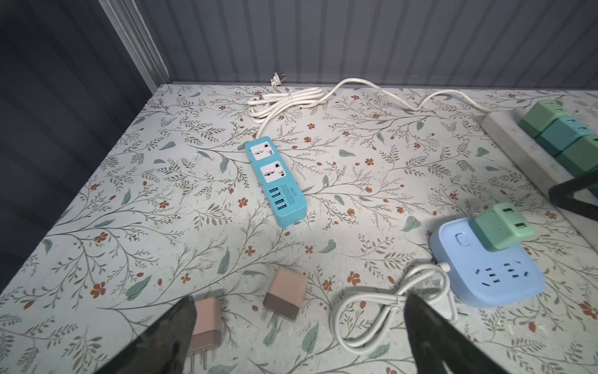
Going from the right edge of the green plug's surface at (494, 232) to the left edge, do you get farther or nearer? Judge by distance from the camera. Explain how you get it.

Normal (right, down, forward): (-0.98, 0.17, -0.11)
Result: Farther

